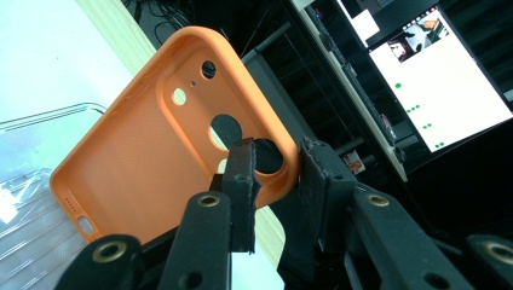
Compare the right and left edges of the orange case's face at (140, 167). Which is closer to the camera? Right.
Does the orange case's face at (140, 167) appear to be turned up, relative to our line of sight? No.
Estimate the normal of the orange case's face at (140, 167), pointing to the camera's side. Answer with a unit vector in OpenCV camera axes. [-0.29, 0.28, -0.92]
